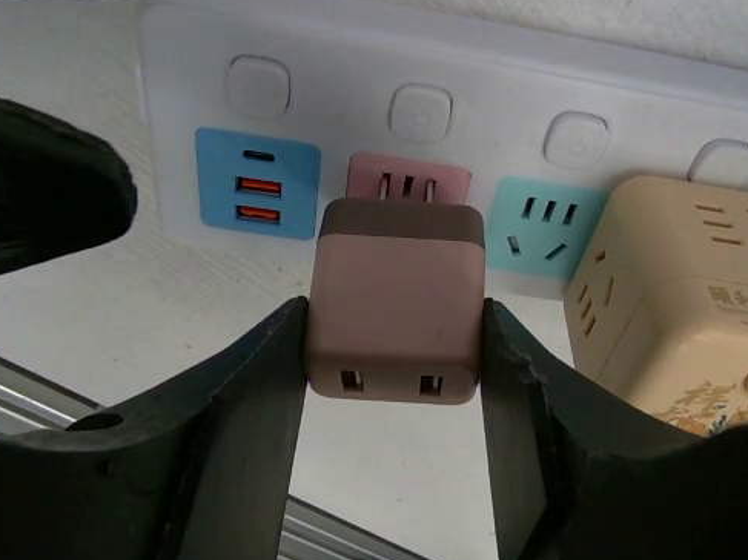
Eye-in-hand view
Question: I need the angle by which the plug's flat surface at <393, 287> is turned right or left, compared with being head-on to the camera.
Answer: 0 deg

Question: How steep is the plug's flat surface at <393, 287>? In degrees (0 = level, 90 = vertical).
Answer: 72 deg

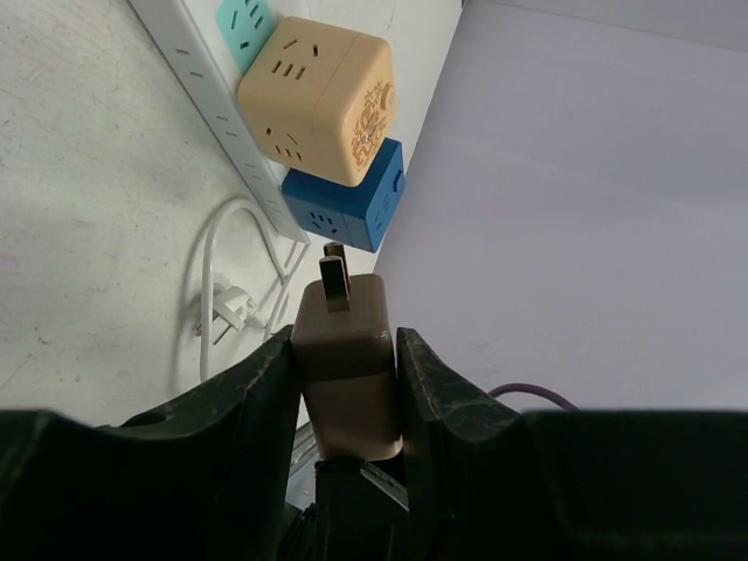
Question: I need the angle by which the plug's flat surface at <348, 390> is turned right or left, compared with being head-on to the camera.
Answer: left by 5 deg

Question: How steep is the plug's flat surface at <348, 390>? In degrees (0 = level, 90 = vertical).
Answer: 71 deg

